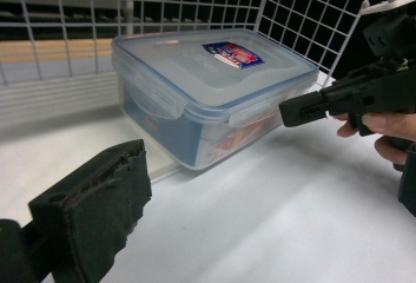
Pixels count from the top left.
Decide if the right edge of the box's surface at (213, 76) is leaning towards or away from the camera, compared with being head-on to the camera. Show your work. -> Normal (right, down, forward): x=0.16, y=-0.73, z=-0.67
Result: away
